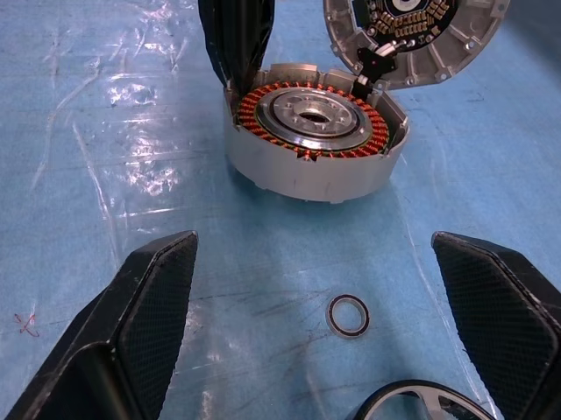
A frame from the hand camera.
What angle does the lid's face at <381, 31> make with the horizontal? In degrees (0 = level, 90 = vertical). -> 88 degrees.
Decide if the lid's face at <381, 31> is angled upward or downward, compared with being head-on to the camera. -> Downward.
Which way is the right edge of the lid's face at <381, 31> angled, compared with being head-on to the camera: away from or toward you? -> Toward me.
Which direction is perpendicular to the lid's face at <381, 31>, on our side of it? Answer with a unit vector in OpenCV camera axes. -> [-0.41, 0.67, -0.61]
